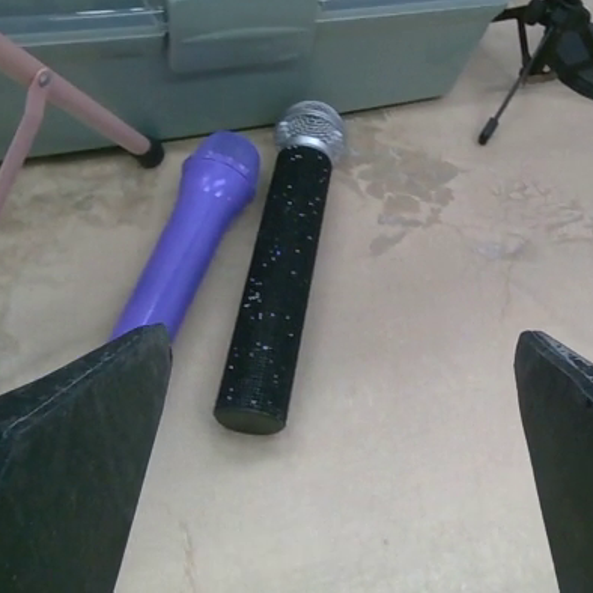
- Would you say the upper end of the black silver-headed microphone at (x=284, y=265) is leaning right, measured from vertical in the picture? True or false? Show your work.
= Ends: upper (x=320, y=102); lower (x=246, y=433)
Result: True.
